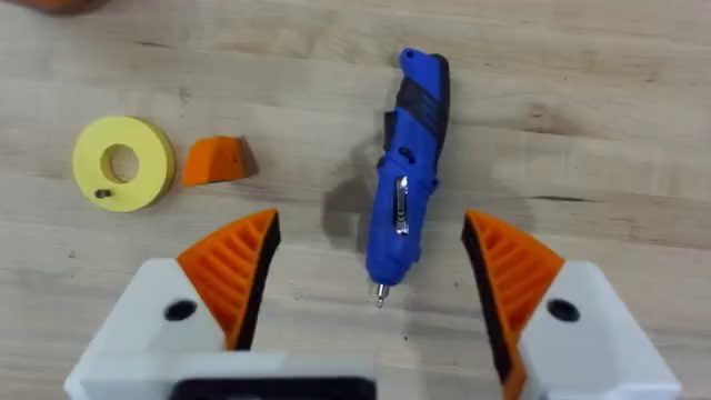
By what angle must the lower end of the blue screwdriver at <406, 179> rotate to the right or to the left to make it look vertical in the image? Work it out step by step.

Ends: lower <382, 303>; upper <431, 52>
Result: Turn it right by 11°

